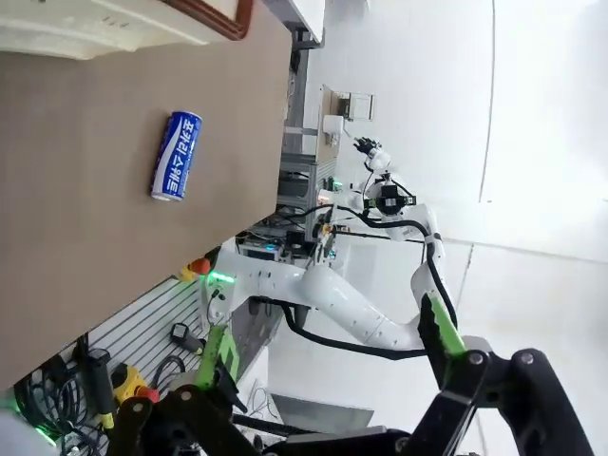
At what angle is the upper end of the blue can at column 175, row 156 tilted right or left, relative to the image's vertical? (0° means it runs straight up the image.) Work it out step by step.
Ends: upper column 188, row 112; lower column 164, row 200
Result: right by 15 deg
